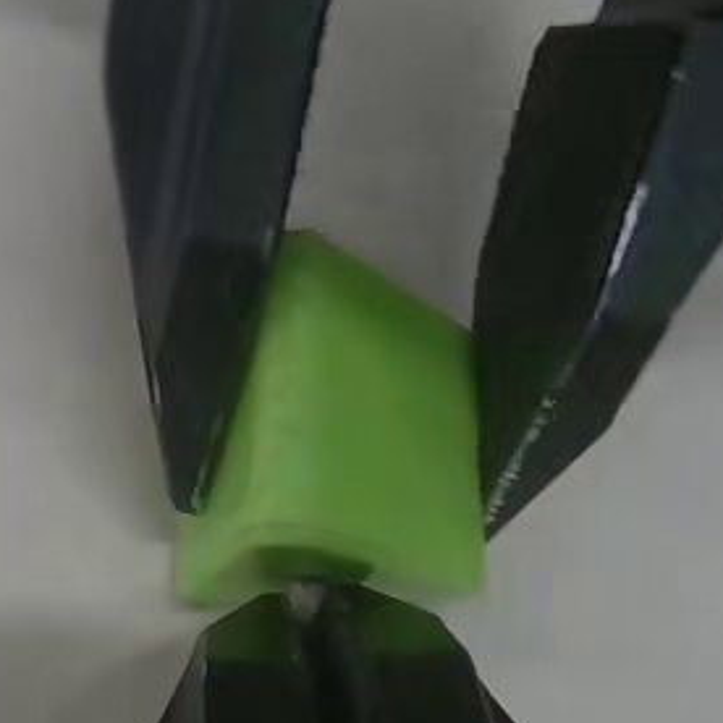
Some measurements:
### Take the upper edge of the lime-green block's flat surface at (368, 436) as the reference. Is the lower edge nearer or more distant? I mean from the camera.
nearer

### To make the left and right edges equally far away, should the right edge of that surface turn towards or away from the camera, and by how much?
turn it 34 degrees towards the camera

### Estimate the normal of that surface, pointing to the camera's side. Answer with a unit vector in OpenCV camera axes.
(0.54, -0.26, -0.80)

